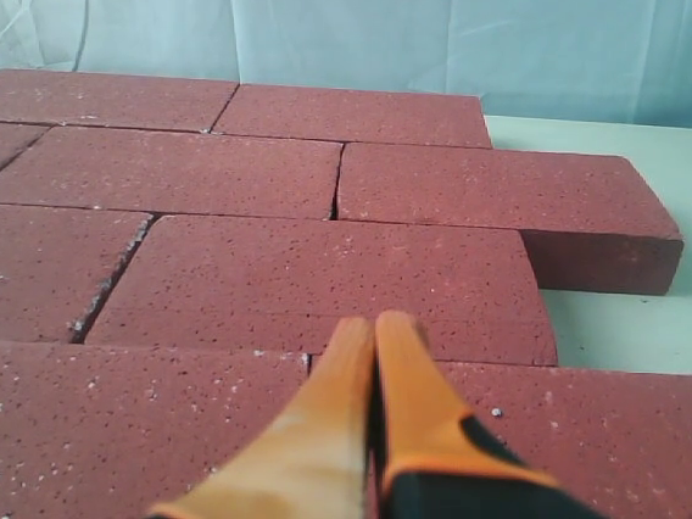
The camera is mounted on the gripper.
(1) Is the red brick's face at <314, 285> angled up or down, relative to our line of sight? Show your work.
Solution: Normal (right, down, forward): (0.02, -0.79, -0.62)
Result: up
